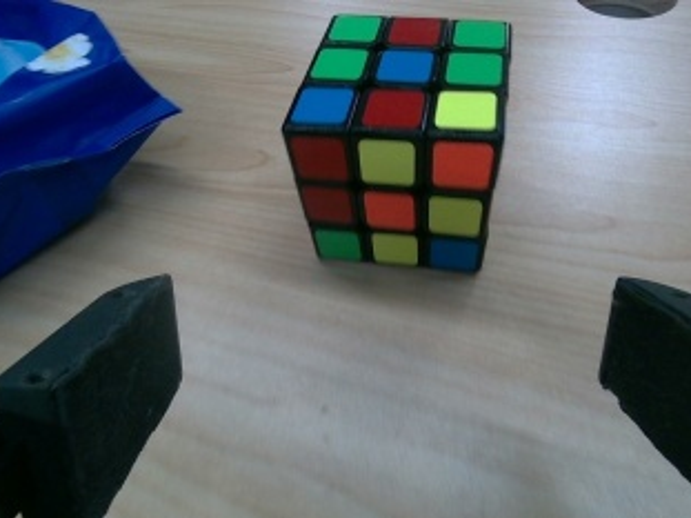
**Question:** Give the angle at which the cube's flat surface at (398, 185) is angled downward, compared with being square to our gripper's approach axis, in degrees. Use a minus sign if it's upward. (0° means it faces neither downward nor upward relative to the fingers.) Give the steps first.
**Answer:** Normal (right, down, forward): x=-0.18, y=0.79, z=-0.58
Fingers: x=0.00, y=-0.29, z=0.96
Result: 37

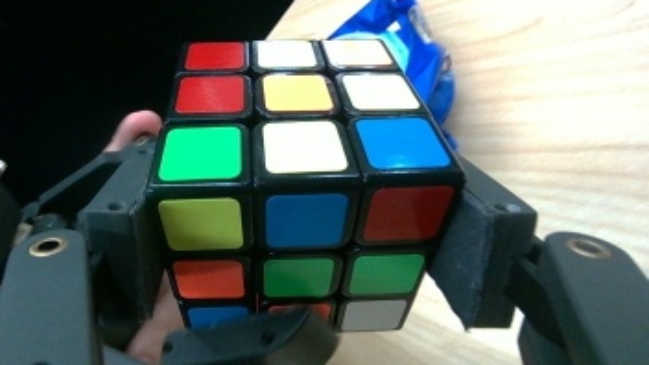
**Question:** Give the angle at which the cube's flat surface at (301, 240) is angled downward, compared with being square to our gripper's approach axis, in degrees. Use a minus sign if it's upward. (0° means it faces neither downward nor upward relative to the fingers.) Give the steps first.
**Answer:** Normal (right, down, forward): x=0.20, y=0.63, z=-0.75
Fingers: x=-0.16, y=-0.40, z=0.90
Result: 16

